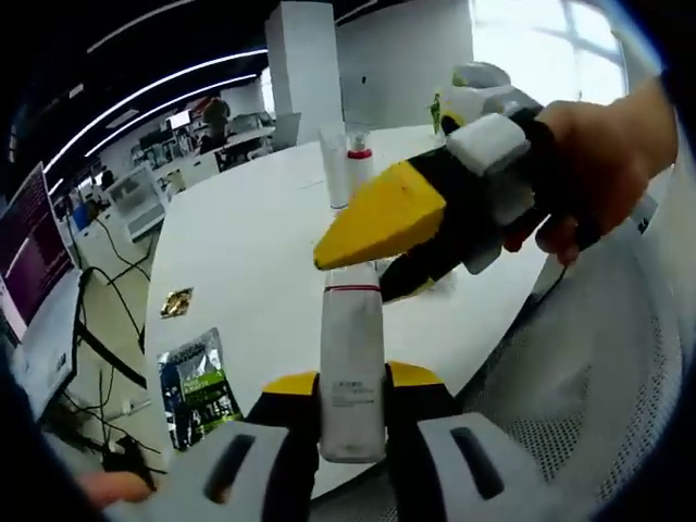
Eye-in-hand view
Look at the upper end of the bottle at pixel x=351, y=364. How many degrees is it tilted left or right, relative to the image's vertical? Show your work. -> Ends: upper x=348, y=263; lower x=356, y=462
Result: left by 2 degrees
